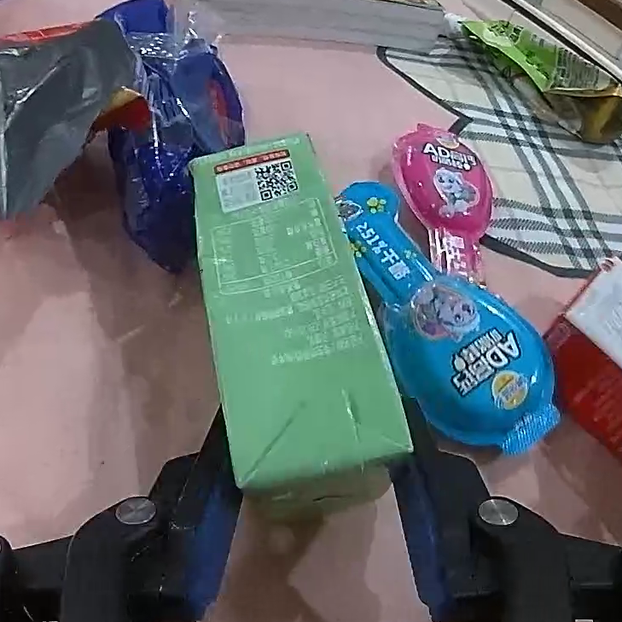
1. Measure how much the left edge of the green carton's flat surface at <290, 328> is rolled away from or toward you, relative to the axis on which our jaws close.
Away from me by 5°.
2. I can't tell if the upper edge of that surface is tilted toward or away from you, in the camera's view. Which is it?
Away from me.
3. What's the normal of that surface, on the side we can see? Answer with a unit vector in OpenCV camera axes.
[-0.08, -0.46, -0.88]
